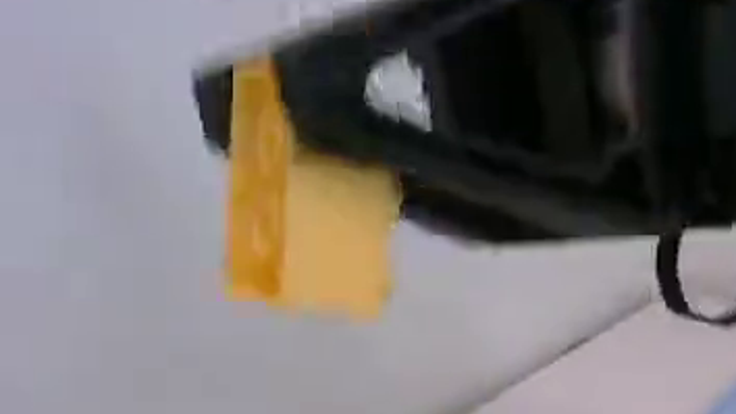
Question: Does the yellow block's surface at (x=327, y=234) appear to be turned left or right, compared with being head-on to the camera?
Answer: Right.

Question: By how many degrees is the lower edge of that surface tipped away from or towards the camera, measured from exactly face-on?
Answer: Away by 10 degrees.

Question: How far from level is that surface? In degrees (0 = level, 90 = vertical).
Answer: 85 degrees.

